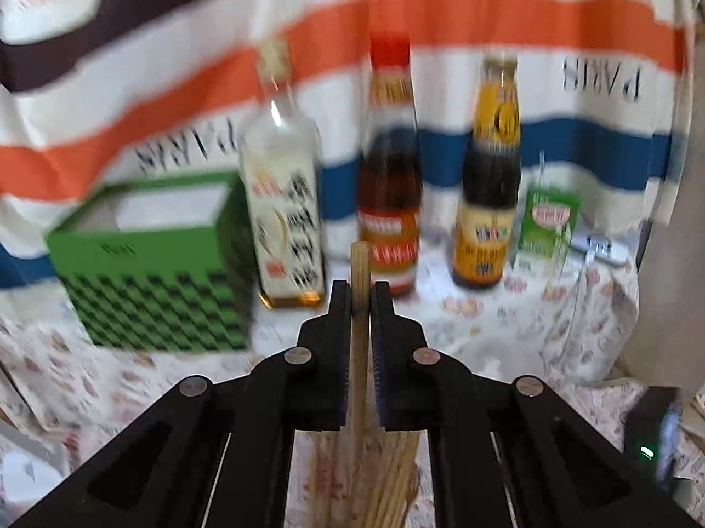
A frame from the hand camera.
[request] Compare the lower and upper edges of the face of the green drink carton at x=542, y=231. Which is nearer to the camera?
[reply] The upper edge
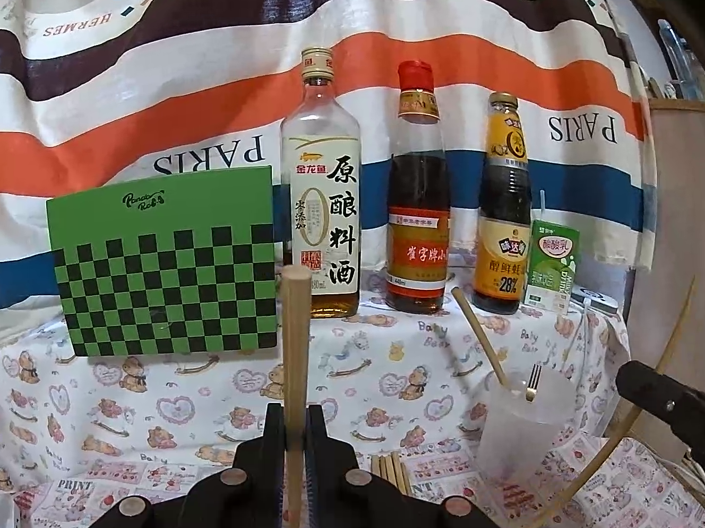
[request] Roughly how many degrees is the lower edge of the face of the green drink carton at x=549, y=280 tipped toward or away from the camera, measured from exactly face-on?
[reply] 8 deg away from the camera
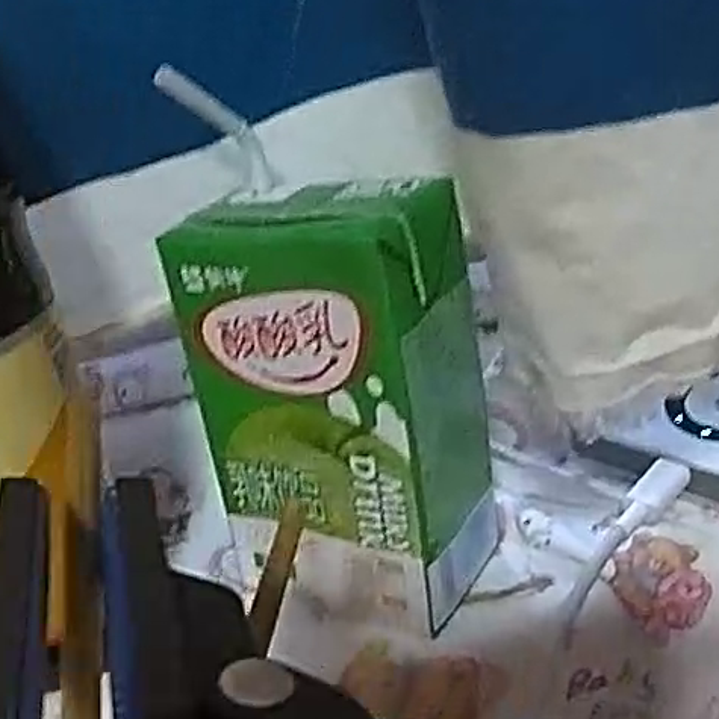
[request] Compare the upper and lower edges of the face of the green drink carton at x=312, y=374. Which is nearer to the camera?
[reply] The upper edge
